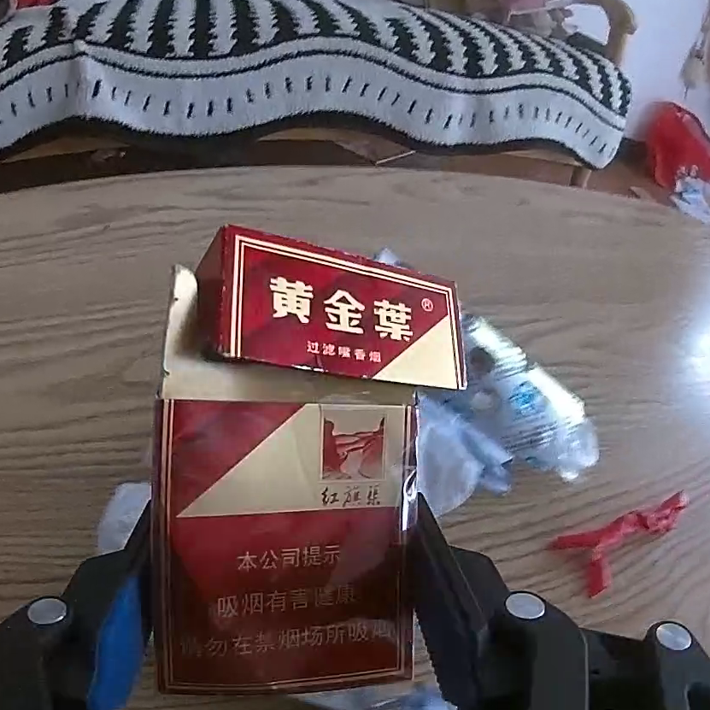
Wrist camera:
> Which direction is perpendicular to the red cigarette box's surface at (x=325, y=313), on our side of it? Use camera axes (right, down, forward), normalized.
[0.51, -0.24, -0.83]
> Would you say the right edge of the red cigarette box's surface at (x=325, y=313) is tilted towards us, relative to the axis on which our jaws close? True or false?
false
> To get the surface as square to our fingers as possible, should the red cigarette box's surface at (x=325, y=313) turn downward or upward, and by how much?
turn it 28° down
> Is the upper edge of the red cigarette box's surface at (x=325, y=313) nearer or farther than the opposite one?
farther
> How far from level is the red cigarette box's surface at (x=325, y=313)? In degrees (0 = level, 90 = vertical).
33°
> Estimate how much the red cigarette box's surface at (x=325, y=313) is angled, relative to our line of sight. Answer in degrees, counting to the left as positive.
-29
